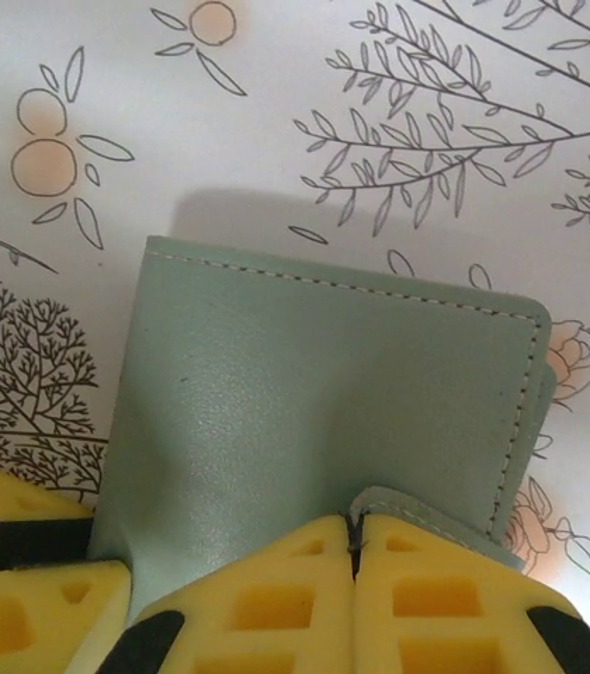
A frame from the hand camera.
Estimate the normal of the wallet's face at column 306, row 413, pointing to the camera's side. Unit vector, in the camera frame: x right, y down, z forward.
(-0.18, 0.12, -0.98)
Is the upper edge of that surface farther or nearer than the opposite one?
Nearer.
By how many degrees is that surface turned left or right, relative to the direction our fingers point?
Left by 6°.
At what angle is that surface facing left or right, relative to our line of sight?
Left by 10°.
